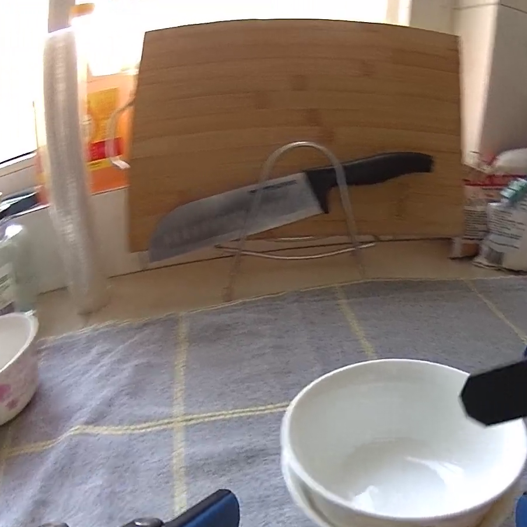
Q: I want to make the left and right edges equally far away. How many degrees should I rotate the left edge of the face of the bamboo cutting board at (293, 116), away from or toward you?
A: turn it 4 deg away from me
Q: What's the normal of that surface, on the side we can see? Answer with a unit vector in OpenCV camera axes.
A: x=0.00, y=0.02, z=-1.00
